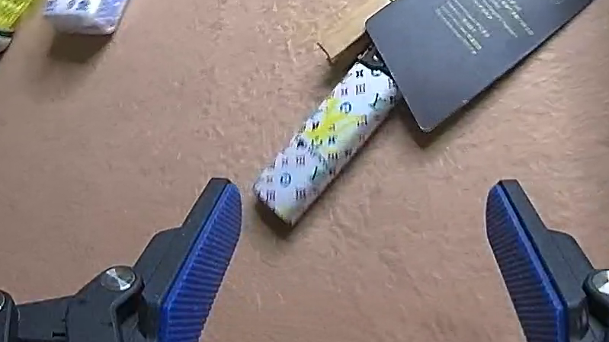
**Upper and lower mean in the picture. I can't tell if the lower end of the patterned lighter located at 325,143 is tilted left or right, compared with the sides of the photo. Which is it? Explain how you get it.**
Ends: lower 265,214; upper 384,71
Result: Left

